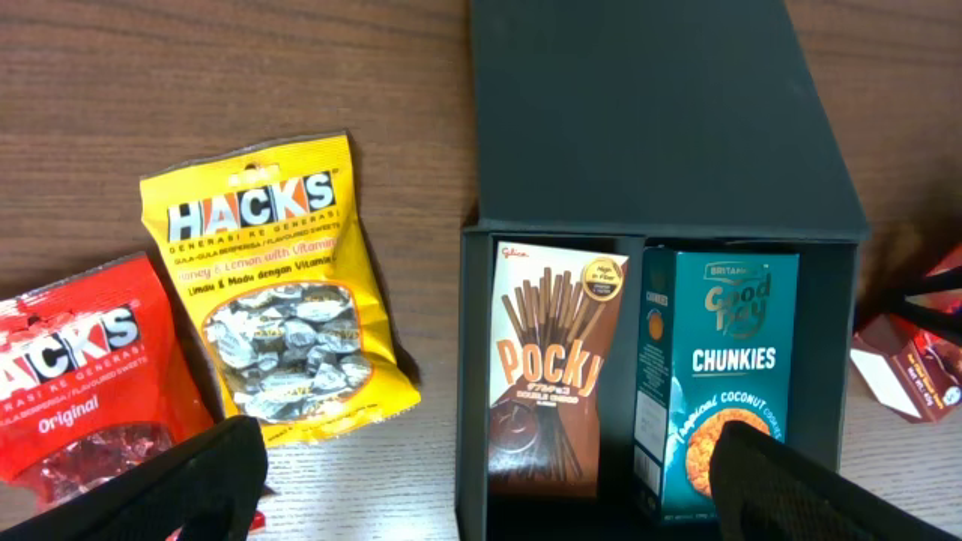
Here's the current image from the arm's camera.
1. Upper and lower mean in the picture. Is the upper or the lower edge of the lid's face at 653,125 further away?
upper
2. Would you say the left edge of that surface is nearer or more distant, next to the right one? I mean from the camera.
nearer
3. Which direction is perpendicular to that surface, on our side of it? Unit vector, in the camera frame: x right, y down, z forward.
x=0.13, y=-0.35, z=-0.93
